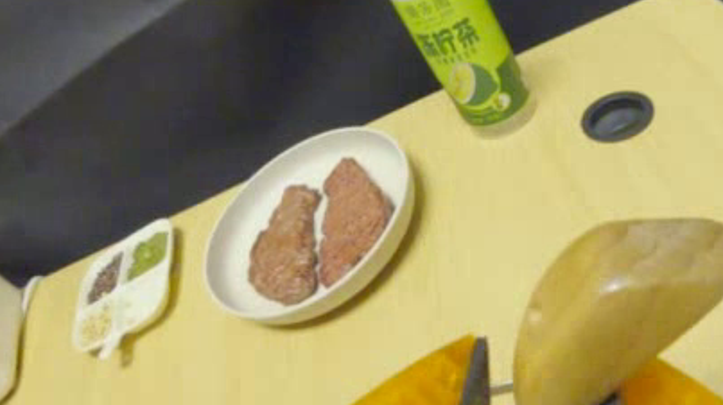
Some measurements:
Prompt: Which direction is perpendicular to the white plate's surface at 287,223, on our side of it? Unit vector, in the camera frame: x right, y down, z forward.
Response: x=-0.58, y=-0.58, z=-0.57

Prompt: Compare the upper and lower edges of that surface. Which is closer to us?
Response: lower

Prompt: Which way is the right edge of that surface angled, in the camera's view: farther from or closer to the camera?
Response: closer

